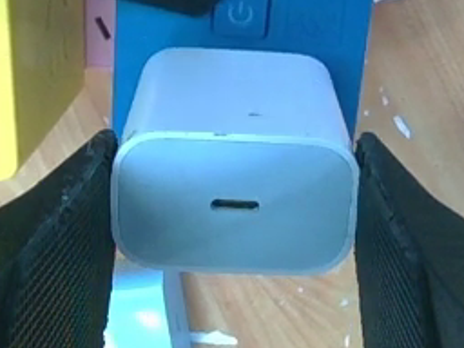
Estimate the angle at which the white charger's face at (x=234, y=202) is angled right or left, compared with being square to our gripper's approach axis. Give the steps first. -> Normal (right, down, forward): x=-0.02, y=0.47, z=-0.88
Fingers: x=0.03, y=-0.86, z=0.52
Result: 2 degrees right.
